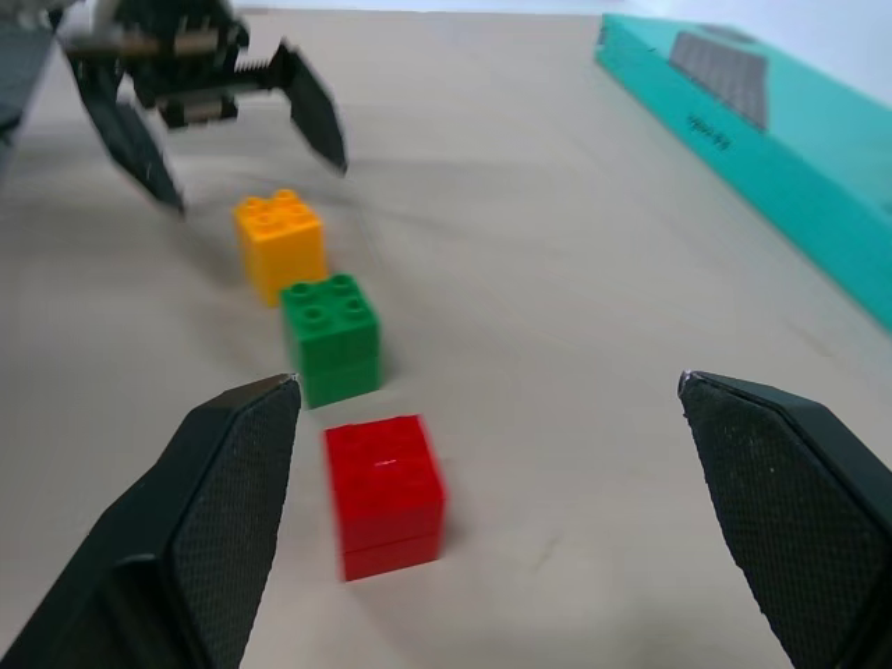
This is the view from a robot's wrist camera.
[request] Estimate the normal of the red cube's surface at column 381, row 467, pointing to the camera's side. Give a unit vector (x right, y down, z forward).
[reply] [0.09, -0.69, -0.72]
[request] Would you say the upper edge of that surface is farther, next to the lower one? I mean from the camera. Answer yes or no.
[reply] Yes
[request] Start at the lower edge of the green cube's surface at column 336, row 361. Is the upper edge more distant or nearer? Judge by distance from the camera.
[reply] Nearer
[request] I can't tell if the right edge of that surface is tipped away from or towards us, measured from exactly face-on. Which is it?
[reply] Away from us
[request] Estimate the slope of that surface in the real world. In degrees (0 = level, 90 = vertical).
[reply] 87°
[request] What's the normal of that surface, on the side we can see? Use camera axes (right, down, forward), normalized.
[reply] [0.43, 0.61, -0.67]
